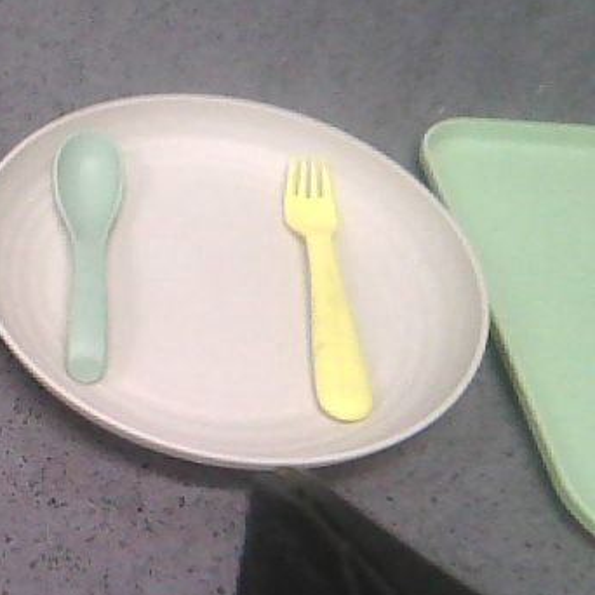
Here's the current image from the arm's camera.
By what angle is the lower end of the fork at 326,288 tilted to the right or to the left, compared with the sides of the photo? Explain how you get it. Ends: lower 352,420; upper 301,158
Result: To the right by 11°
